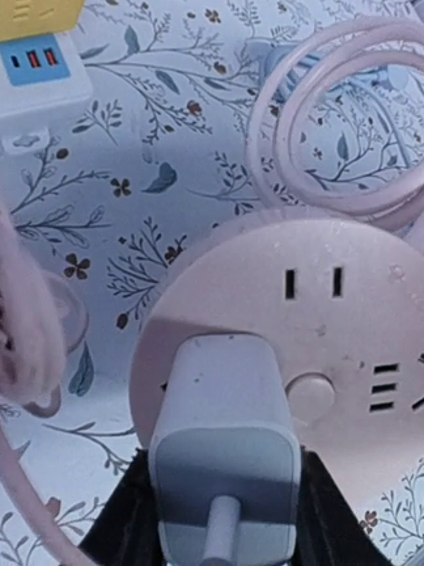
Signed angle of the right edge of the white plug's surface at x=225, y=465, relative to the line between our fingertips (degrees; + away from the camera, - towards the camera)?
1
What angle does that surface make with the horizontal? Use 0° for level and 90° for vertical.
42 degrees
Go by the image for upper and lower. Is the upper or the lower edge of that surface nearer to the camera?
the upper edge
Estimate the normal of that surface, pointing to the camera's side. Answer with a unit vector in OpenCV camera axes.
(-0.02, 0.22, -0.98)
